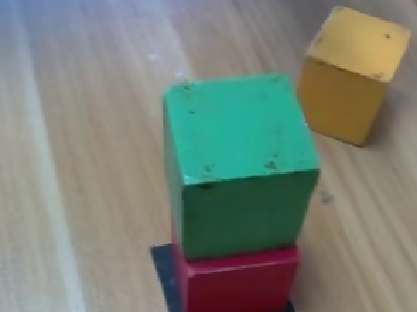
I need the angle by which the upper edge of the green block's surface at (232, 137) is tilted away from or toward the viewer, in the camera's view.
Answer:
46 deg away from the viewer
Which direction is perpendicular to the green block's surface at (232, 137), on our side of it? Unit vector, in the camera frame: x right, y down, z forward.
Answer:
(0.03, -0.69, -0.72)
